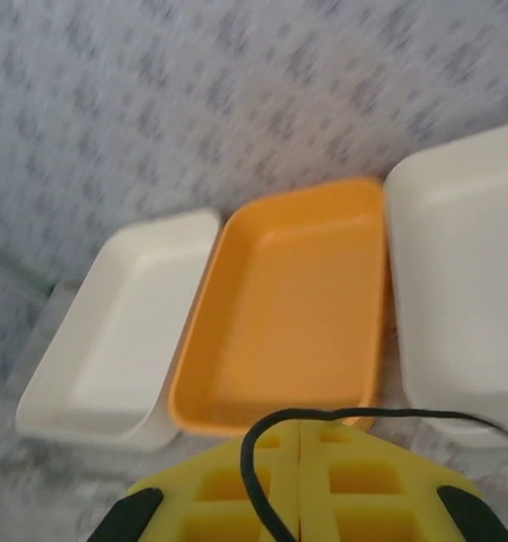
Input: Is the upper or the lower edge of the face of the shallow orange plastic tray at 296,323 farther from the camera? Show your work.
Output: Normal (right, down, forward): [-0.47, -0.58, -0.67]
Result: the upper edge
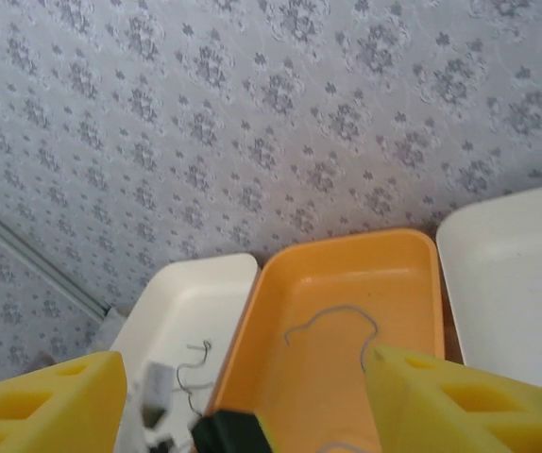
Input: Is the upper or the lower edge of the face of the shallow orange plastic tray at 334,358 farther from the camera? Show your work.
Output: Normal (right, down, forward): [-0.46, -0.68, -0.57]
Result: the upper edge
